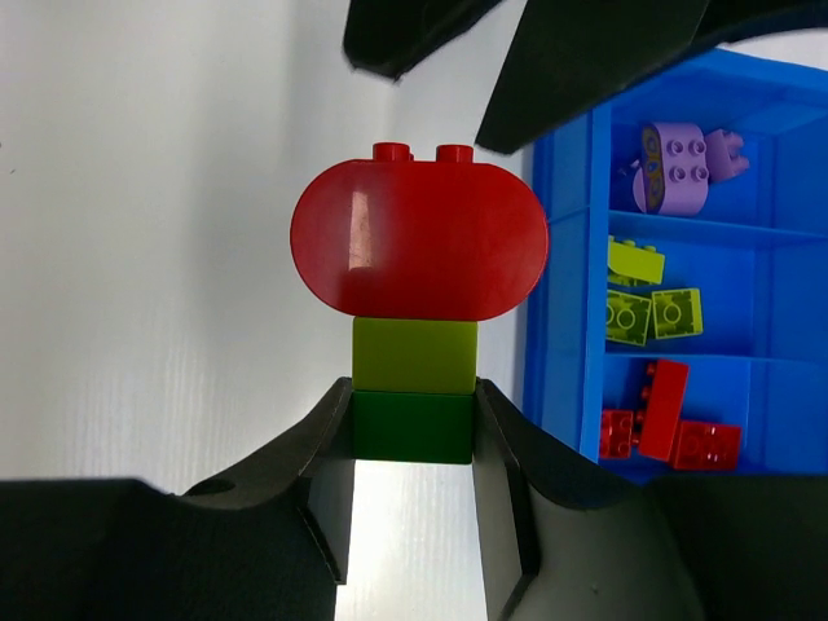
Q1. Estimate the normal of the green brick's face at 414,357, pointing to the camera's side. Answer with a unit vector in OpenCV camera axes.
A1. (-0.05, 0.15, -0.99)

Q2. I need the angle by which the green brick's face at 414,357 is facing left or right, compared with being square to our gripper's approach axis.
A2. left by 3 degrees

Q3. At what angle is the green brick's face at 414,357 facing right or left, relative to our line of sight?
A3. left by 3 degrees

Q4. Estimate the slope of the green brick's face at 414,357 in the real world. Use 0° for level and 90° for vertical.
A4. 17 degrees

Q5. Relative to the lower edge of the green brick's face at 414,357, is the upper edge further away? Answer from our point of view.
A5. nope

